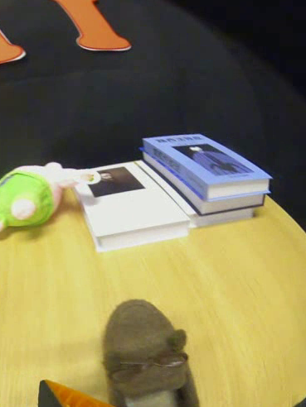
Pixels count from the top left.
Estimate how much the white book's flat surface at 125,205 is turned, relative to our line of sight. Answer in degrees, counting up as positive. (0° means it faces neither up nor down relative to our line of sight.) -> 58
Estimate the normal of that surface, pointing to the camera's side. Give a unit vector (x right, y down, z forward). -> (0.00, -0.85, -0.53)
